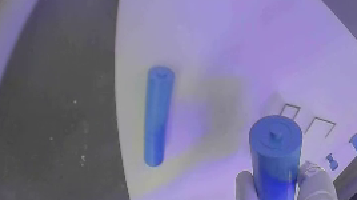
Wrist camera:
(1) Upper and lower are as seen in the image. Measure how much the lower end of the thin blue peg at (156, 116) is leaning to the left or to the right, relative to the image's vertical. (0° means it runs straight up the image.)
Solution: left by 6 degrees
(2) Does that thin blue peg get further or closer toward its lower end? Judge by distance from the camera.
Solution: further
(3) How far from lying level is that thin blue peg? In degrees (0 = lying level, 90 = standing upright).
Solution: 2 degrees
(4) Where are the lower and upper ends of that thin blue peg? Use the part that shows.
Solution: (153, 166) and (163, 66)
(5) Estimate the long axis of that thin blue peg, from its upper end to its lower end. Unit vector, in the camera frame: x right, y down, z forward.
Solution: x=-0.18, y=0.86, z=0.47
